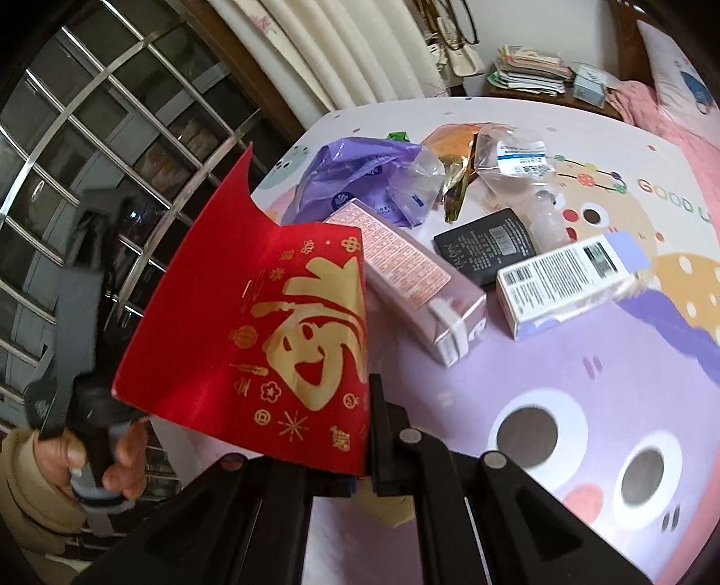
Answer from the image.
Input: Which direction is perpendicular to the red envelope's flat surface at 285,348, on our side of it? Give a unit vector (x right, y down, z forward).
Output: x=0.00, y=-0.62, z=-0.79
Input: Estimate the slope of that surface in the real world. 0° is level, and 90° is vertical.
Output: 26°
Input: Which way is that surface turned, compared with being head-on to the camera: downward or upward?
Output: upward
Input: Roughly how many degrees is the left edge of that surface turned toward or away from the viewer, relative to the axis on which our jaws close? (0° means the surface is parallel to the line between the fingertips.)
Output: 0°
